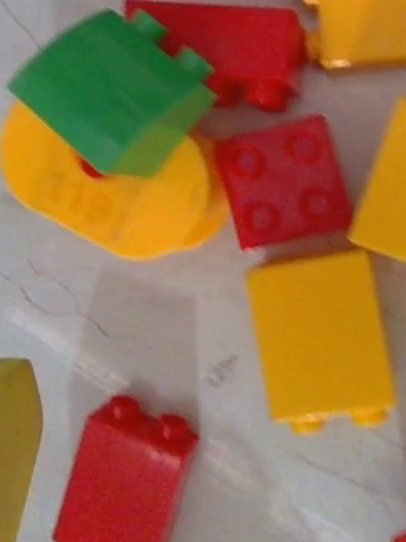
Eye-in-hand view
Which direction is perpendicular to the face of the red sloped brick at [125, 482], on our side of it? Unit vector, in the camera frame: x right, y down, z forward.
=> x=-0.28, y=0.12, z=-0.95
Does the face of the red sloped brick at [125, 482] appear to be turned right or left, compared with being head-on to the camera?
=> Left.
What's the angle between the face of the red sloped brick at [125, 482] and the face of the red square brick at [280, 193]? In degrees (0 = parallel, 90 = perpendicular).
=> 1 degree.
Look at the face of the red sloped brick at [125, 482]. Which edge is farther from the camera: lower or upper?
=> Lower.
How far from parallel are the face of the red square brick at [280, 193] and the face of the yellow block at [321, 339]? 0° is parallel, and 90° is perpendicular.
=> 1 degree.
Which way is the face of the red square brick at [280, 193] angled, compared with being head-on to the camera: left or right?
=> Left.
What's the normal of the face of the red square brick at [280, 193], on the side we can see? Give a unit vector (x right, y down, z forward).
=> x=-0.25, y=0.13, z=-0.96
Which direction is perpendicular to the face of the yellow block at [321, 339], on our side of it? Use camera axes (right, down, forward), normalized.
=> x=-0.27, y=0.11, z=-0.96
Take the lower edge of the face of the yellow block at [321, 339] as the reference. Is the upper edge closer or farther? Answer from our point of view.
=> Closer.
